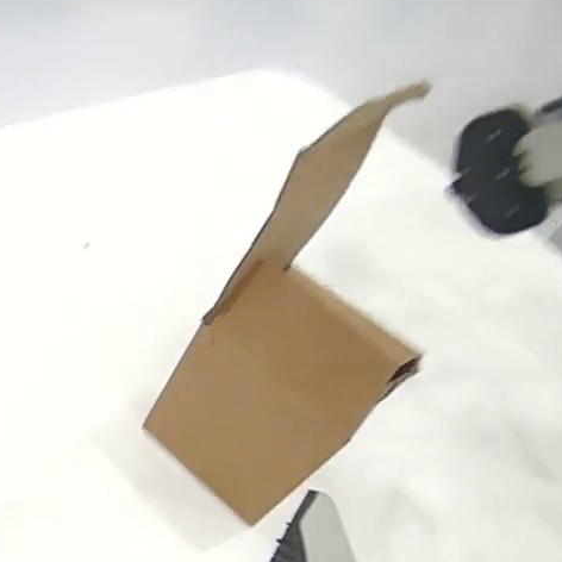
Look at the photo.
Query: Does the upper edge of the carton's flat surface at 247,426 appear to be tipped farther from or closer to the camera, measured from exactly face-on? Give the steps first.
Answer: Normal (right, down, forward): x=-0.40, y=0.25, z=-0.88
Result: closer to the camera
